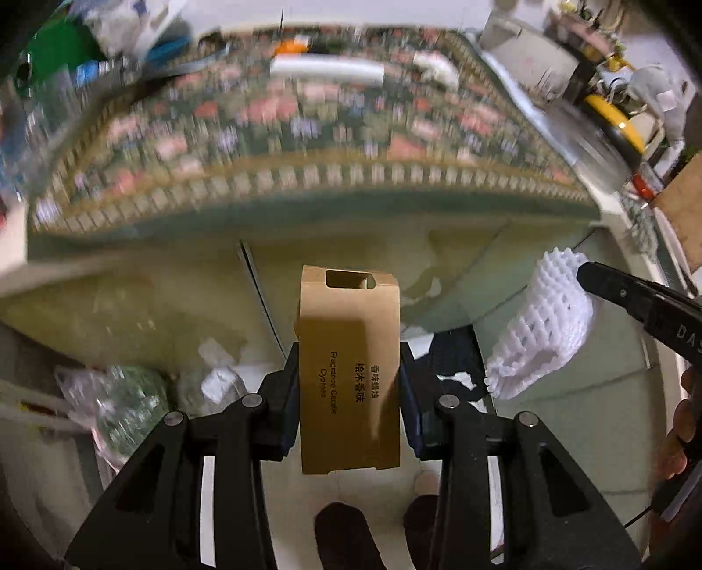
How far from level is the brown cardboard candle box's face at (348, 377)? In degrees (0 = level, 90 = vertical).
14 deg.
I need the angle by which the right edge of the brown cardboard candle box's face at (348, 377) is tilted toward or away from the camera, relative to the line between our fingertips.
7 deg away.
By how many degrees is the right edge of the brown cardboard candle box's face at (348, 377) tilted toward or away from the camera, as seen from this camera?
7 deg away.
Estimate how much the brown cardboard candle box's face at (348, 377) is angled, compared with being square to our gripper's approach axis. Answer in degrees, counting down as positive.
-28
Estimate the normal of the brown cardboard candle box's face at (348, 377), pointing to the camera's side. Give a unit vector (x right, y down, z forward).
x=0.13, y=-0.20, z=-0.97
